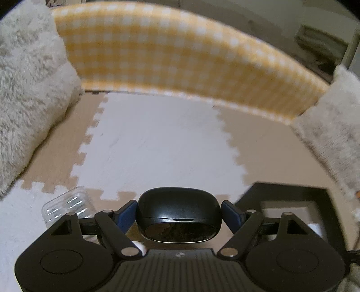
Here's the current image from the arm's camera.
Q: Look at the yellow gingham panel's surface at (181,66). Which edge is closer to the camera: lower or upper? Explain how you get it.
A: Normal (right, down, forward): (0.02, 0.85, -0.53)
Result: upper
